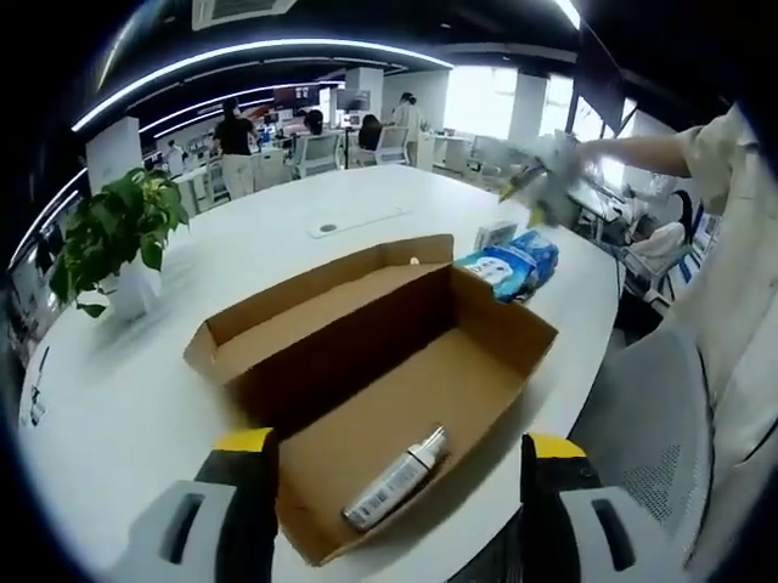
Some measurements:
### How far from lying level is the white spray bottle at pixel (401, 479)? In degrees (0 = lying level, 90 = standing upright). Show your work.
Ends: left (351, 524); right (448, 430)
Axis, right to left (right, down, forward): [-0.70, 0.38, -0.60]
Up: [0.02, -0.78, -0.63]
Result: 4 degrees

